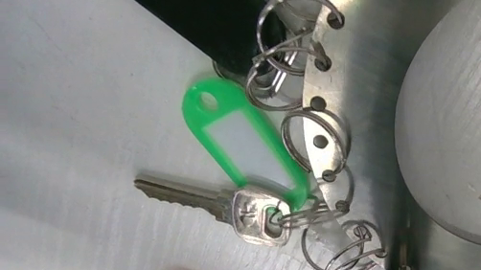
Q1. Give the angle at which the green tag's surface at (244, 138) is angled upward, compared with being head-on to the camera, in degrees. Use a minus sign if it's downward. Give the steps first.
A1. Normal (right, down, forward): (-0.33, 0.40, -0.86)
Result: -25

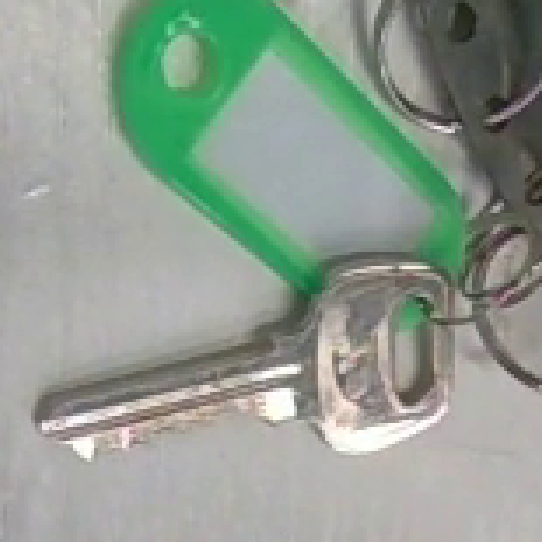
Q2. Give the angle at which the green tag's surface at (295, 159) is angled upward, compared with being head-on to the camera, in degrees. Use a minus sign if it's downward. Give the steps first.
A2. Normal (right, down, forward): (0.48, 0.26, -0.84)
Result: -14

